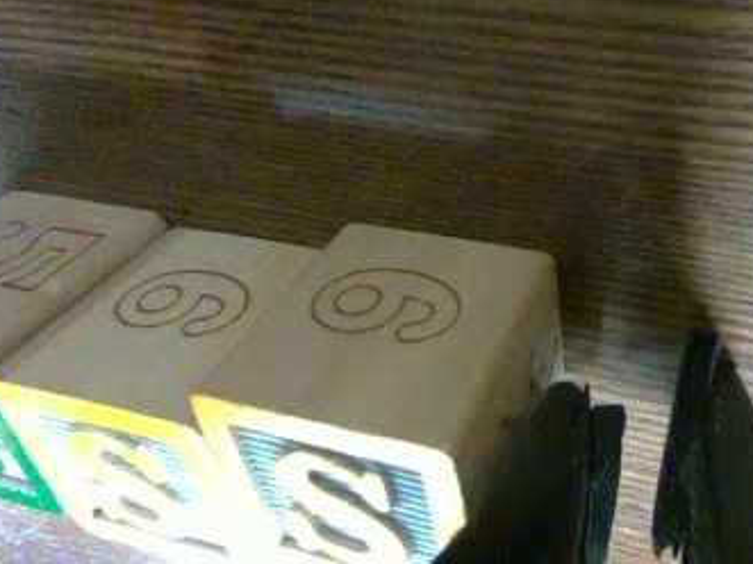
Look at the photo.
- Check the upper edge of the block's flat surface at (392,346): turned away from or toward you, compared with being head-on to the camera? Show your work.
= Normal (right, down, forward): (-0.21, -0.72, -0.66)
Result: away
